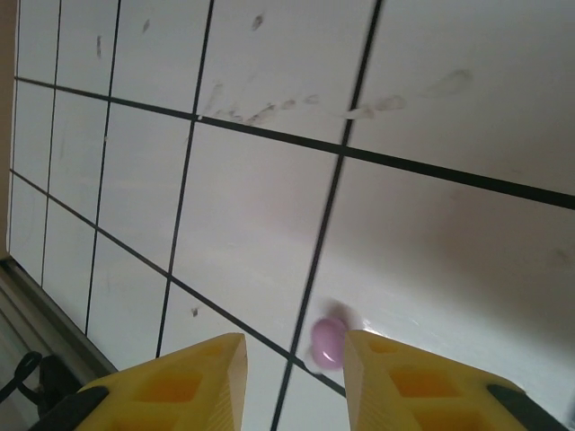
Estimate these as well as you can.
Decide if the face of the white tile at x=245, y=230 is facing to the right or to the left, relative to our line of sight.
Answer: to the left
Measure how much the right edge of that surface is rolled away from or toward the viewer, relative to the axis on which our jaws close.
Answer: toward the viewer by 36°
